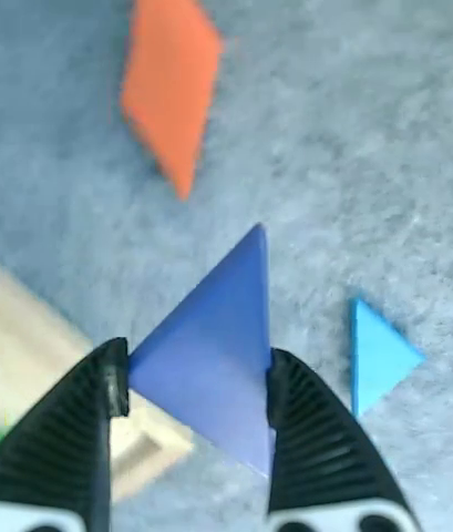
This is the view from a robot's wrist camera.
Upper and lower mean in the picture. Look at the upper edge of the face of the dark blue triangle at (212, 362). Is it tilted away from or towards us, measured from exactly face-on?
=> towards us
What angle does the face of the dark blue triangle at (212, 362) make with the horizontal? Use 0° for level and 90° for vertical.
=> 4 degrees
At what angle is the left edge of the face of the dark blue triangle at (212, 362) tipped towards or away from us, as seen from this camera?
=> 5 degrees away from us
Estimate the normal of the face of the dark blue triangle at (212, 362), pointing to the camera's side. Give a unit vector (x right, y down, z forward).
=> (-0.04, 0.40, -0.92)
